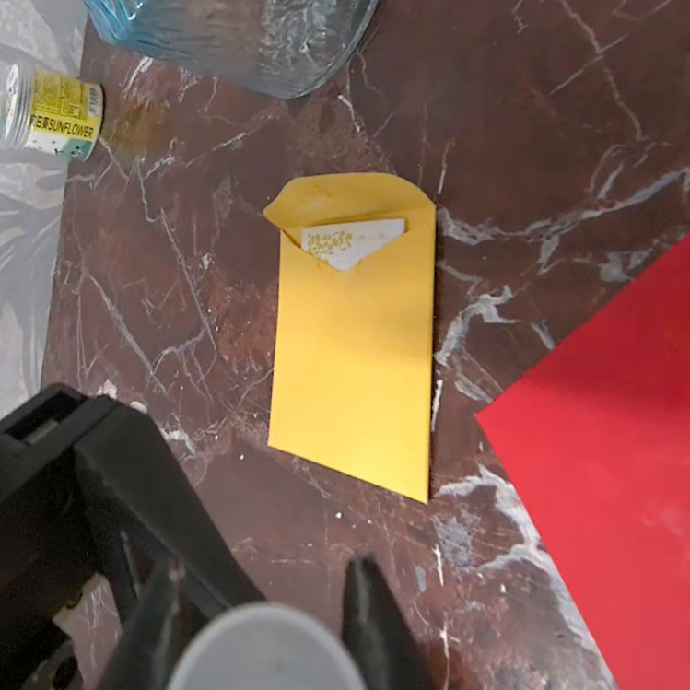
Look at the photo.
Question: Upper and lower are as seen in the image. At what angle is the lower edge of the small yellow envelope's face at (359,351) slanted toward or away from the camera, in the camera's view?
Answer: 0°

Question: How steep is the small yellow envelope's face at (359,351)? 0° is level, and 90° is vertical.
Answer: 2°

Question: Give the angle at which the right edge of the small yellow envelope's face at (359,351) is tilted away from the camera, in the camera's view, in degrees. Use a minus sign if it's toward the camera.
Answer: -48

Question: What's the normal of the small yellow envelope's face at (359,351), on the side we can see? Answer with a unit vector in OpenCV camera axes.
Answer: [-0.75, -0.01, -0.66]

